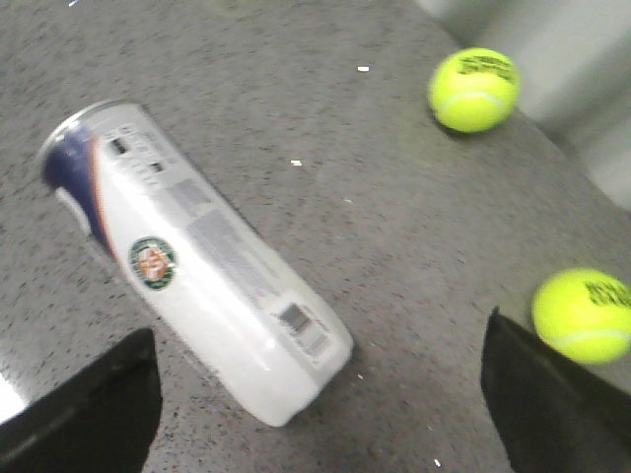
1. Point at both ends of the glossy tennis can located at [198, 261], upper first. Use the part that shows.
[71, 116] and [316, 396]
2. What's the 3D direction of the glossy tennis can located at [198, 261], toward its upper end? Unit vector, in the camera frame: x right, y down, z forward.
[-0.67, -0.74, 0.08]
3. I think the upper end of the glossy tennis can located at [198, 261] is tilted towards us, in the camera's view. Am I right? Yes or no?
No
